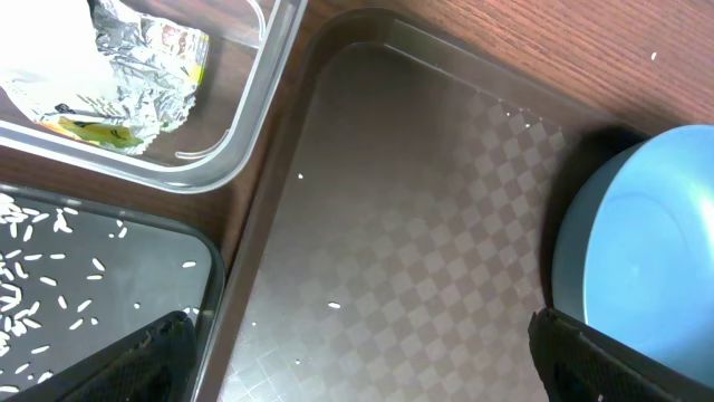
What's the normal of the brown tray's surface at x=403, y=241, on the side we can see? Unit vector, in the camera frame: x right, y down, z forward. x=0.27, y=-0.02, z=-0.96
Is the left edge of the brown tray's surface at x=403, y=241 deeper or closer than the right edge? Closer
